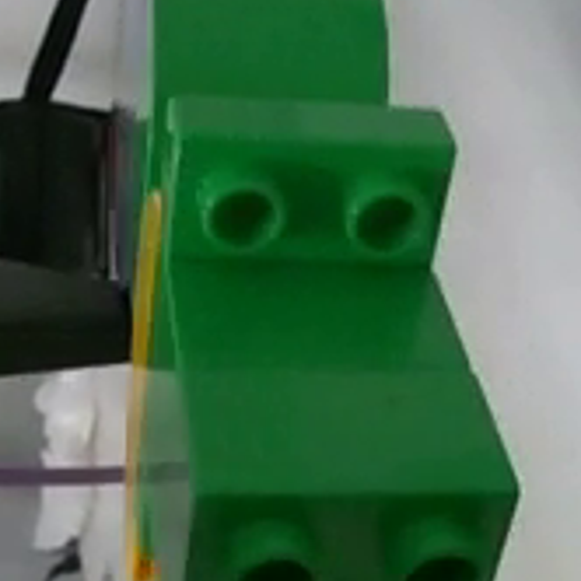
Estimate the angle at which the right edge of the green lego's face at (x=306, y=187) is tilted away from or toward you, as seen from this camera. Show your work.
Normal (right, down, forward): (0.03, 0.54, -0.84)
Result: away by 3°
